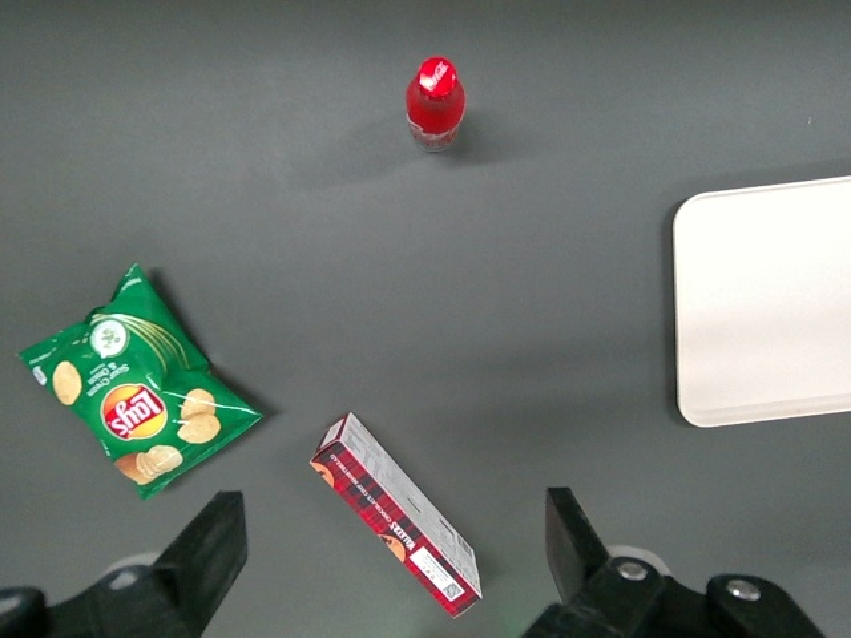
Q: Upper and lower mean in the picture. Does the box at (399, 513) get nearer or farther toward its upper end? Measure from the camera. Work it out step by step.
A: Ends: upper (327, 431); lower (477, 601)
Axis, lower to upper (right, down, forward): x=-0.62, y=-0.77, z=-0.13
Result: nearer
